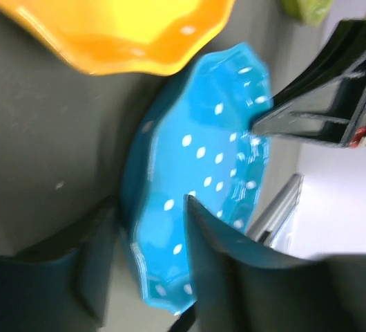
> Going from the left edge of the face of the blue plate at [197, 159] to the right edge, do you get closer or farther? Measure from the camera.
farther
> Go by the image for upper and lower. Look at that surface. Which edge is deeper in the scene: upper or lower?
the lower edge
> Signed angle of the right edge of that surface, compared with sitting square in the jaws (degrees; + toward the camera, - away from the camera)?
-50
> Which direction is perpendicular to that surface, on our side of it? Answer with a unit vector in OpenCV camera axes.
x=0.82, y=0.23, z=-0.52
